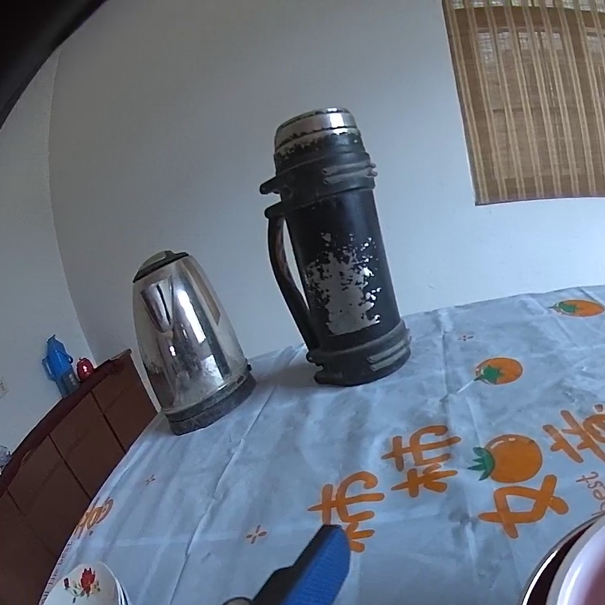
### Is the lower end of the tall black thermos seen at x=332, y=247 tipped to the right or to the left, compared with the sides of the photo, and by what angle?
10° right

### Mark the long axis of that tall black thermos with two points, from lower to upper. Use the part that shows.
x=363, y=384 and x=313, y=110

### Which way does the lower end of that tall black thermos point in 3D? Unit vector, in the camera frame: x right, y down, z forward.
x=0.27, y=0.95, z=0.18

